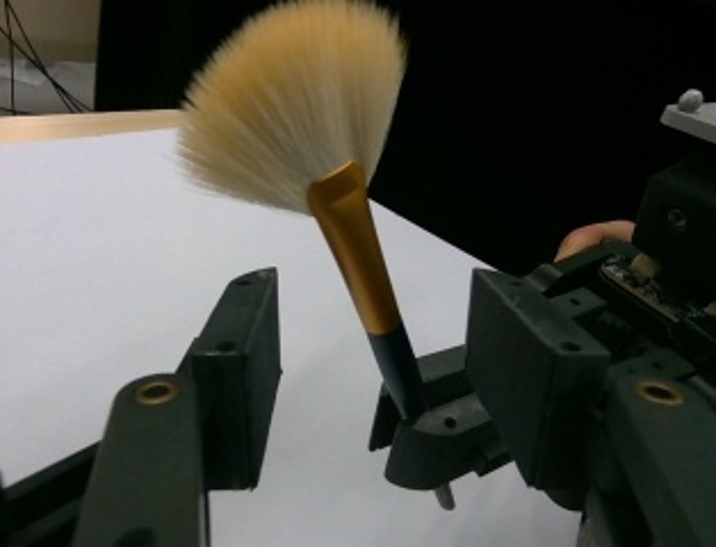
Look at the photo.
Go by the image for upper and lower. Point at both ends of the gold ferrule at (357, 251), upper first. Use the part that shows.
(327, 169) and (388, 331)

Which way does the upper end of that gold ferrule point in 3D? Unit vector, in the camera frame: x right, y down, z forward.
x=-0.25, y=-0.63, z=-0.74

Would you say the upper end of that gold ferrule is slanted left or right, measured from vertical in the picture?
left

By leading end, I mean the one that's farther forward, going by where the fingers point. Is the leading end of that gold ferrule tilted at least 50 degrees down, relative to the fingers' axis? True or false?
true

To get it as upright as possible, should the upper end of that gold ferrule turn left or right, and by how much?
turn it right by 31 degrees

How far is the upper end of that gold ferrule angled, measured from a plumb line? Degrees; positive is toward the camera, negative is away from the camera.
27

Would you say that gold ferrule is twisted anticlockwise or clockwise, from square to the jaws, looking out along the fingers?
anticlockwise

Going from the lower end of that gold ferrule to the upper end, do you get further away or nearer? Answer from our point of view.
nearer

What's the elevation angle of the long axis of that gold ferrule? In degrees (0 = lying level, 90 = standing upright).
52 degrees

